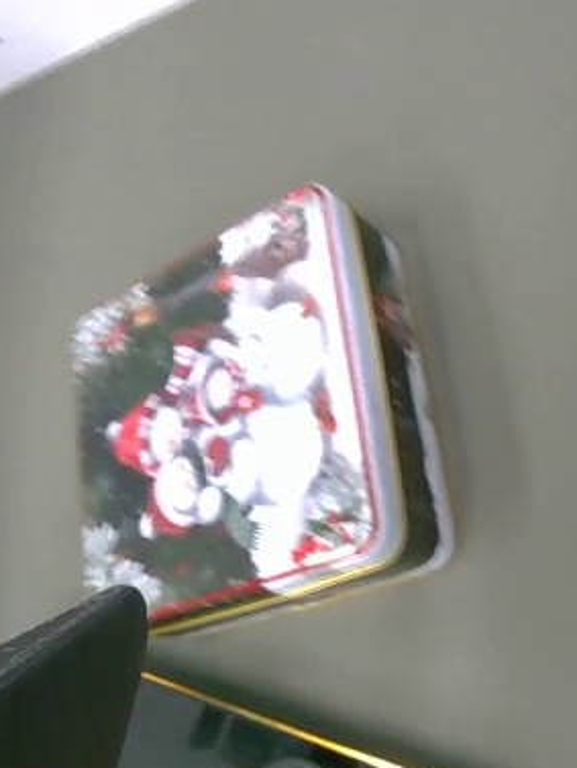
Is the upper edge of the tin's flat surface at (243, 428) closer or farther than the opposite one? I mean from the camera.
farther

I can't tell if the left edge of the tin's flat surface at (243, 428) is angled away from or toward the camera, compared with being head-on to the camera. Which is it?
away

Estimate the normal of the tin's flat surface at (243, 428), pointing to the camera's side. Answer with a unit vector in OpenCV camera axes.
[-0.62, -0.27, -0.74]

